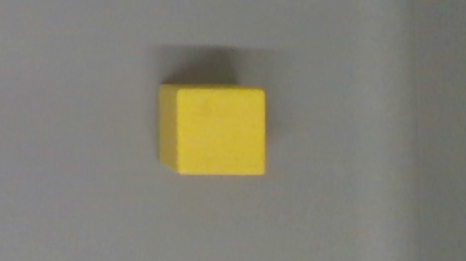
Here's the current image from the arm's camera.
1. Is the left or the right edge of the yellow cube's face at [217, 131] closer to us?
The left edge
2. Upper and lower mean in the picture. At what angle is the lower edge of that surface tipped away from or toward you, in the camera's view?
4 degrees away from me
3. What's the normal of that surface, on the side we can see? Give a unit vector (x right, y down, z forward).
(0.25, 0.06, -0.97)
